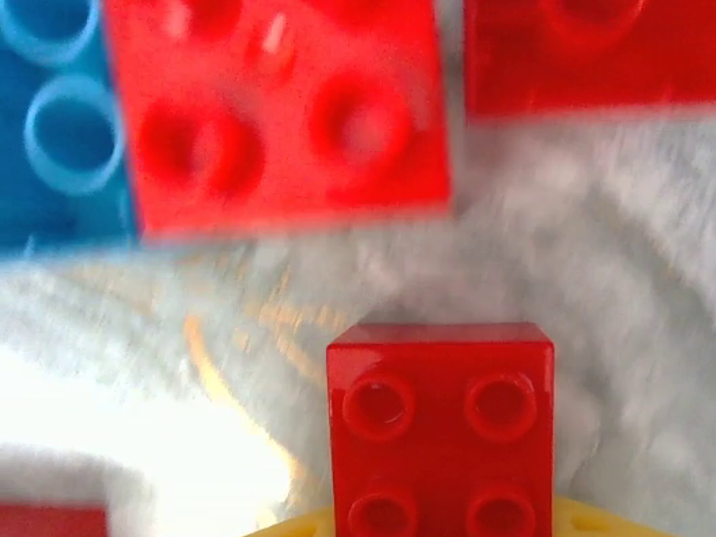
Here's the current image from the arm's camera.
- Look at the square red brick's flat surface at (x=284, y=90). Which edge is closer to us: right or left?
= The right edge.
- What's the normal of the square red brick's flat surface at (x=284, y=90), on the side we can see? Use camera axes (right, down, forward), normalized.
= x=-0.15, y=0.04, z=-0.99
